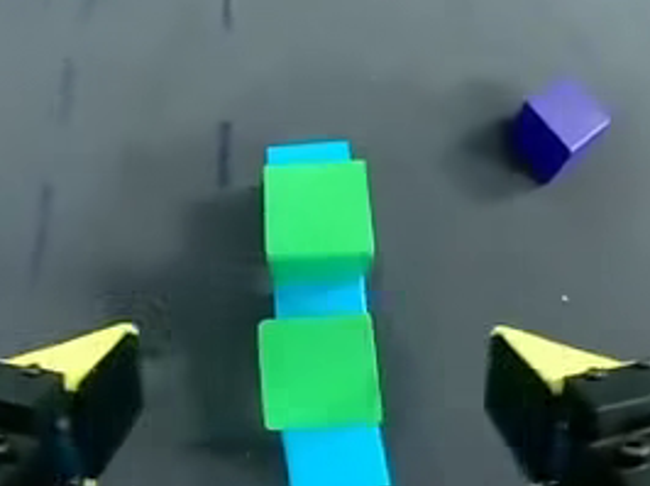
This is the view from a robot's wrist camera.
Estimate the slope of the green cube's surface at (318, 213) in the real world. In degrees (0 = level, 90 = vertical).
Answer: 2°
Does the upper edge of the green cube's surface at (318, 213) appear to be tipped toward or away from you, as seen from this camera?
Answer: Away from me
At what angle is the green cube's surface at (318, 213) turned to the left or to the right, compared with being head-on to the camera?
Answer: To the right by 1°
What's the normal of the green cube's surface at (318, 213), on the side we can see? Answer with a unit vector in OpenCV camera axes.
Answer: (0.03, -0.31, -0.95)
